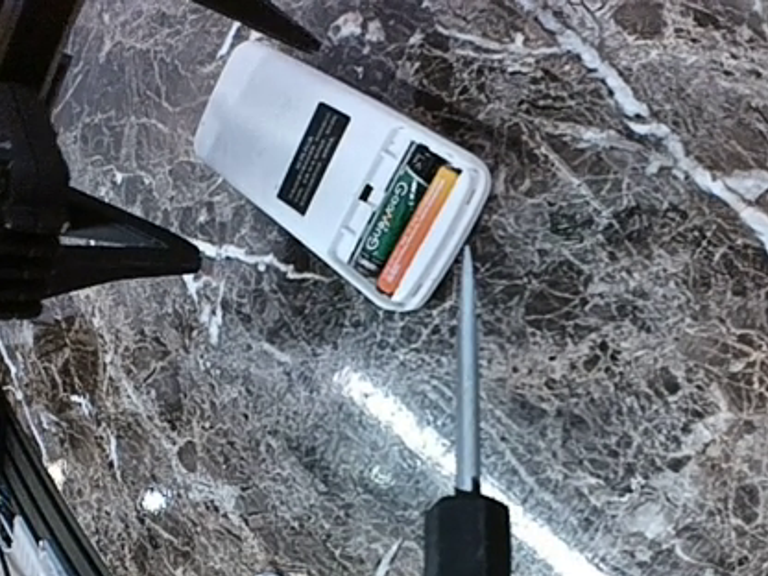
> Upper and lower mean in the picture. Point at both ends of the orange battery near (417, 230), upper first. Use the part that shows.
(452, 168) and (382, 292)
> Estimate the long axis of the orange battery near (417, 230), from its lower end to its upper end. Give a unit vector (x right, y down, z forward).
[0.45, -0.85, -0.27]
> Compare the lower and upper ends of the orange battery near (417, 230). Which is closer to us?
upper
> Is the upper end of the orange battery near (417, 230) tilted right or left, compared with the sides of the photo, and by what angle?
29° right
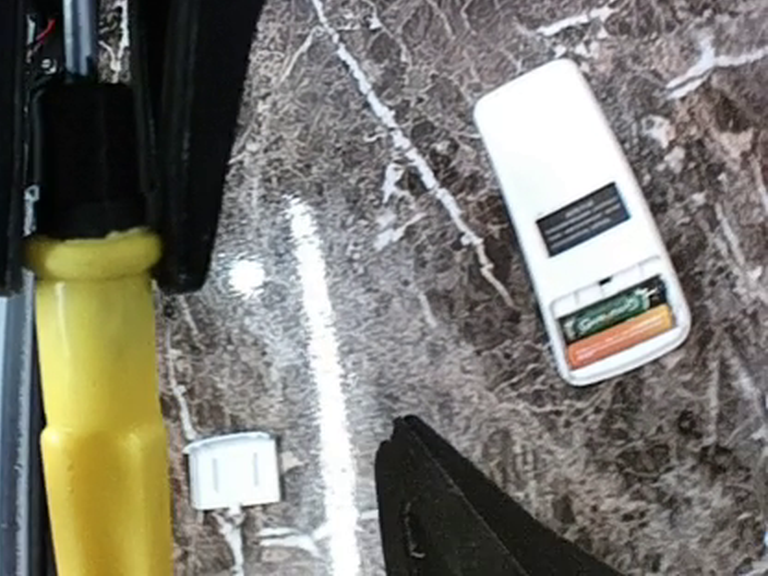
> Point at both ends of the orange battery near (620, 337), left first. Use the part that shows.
(568, 359) and (672, 314)
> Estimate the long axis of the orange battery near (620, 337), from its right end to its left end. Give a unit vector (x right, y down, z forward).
[-0.91, 0.33, 0.26]
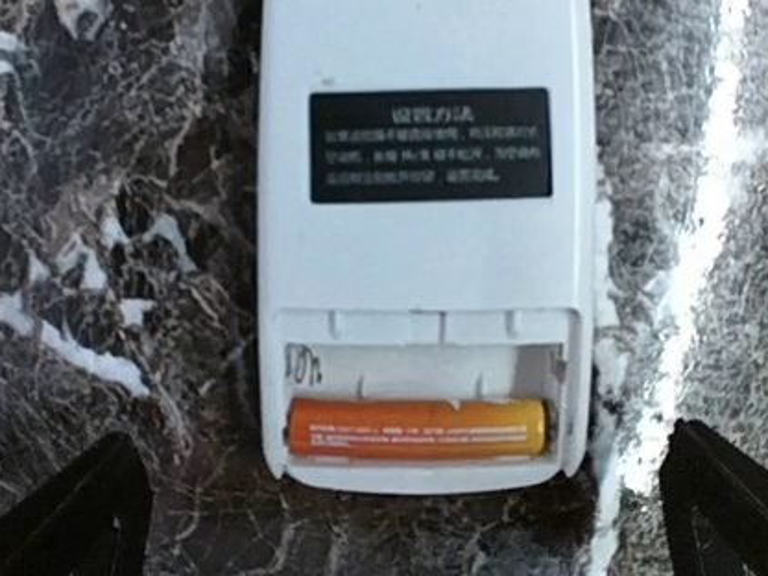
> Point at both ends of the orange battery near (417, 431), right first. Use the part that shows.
(545, 428) and (288, 425)
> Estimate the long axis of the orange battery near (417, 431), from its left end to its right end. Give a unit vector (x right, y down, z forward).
[1.00, 0.03, -0.01]
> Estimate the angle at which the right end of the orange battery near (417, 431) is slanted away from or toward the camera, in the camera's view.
3° away
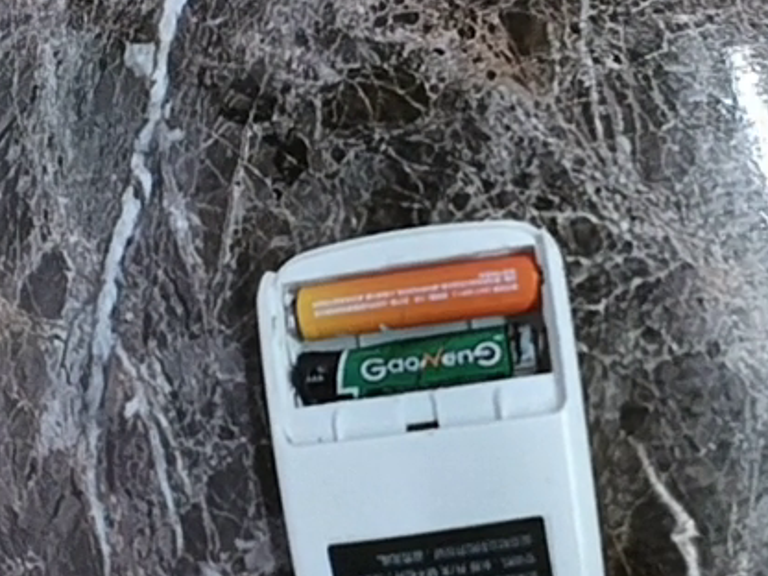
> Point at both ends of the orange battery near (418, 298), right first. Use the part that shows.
(539, 280) and (296, 317)
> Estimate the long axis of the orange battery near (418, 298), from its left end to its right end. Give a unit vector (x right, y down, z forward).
[0.97, -0.15, -0.21]
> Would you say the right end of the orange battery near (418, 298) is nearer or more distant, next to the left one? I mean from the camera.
nearer
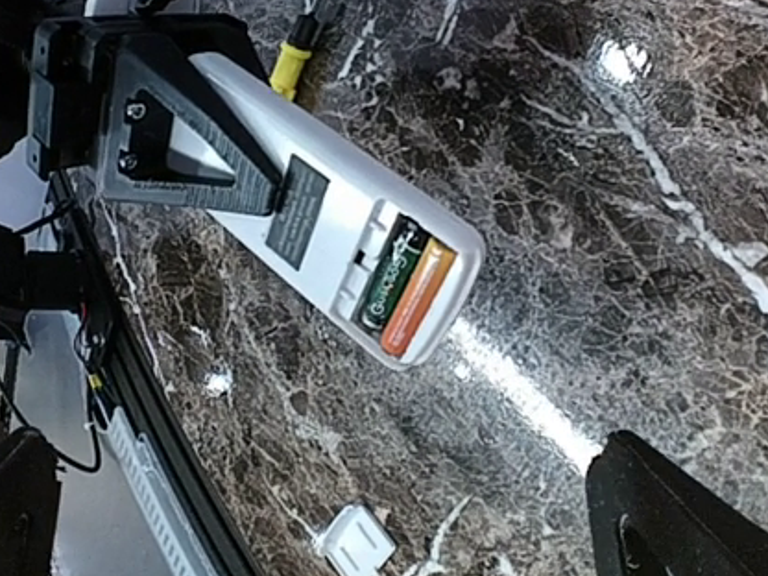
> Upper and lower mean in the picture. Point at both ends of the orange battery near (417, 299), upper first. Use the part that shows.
(444, 243) and (389, 354)
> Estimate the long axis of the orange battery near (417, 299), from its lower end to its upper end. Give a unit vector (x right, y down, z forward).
[0.34, -0.76, -0.55]
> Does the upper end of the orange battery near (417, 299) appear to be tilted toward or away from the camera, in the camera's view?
toward
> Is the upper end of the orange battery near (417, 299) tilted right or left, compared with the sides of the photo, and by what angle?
27° right
